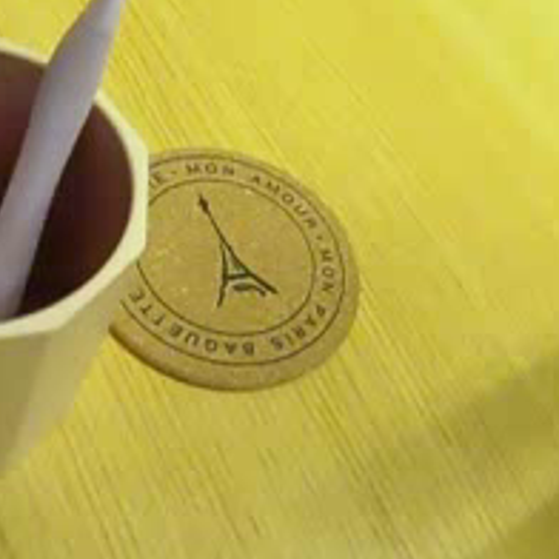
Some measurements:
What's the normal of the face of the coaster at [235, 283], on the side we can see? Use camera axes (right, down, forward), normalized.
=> (0.38, -0.45, -0.81)
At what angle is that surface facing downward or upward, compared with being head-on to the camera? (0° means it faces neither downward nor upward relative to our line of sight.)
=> 28 deg up.
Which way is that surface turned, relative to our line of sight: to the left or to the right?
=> Right.
